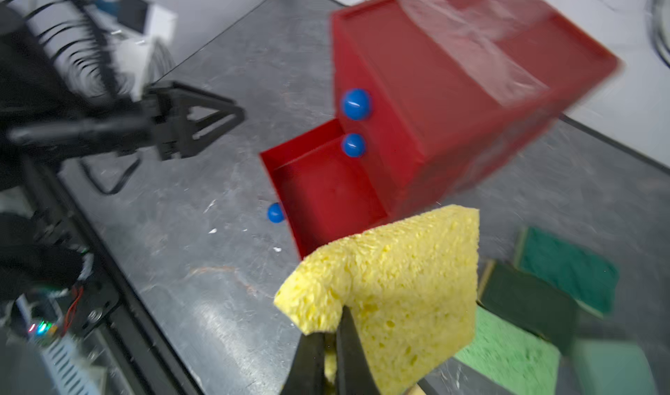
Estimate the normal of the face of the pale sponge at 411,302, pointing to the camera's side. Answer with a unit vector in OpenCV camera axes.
(0.46, 0.08, -0.88)
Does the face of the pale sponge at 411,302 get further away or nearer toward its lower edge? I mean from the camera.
Further away
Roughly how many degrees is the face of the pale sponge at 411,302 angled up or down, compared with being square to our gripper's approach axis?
Up by 25°
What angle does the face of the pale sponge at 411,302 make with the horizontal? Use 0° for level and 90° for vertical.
38°
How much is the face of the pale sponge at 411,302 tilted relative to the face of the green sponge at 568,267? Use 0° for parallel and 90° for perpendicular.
39°
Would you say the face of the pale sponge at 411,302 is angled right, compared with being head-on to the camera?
Yes
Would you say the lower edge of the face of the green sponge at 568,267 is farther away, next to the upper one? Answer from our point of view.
No
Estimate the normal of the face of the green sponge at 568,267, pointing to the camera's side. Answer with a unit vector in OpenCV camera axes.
(-0.04, -0.35, -0.93)
